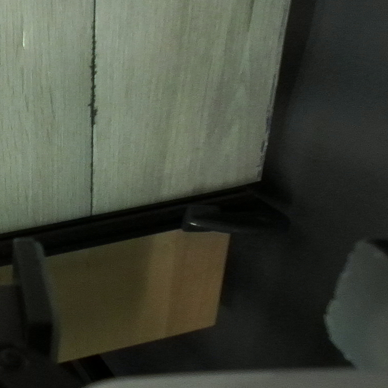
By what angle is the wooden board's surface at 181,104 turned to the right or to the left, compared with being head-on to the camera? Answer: To the right by 34 degrees.
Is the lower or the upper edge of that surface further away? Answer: The lower edge.
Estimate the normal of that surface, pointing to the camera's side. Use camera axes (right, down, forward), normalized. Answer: x=0.55, y=0.38, z=-0.75
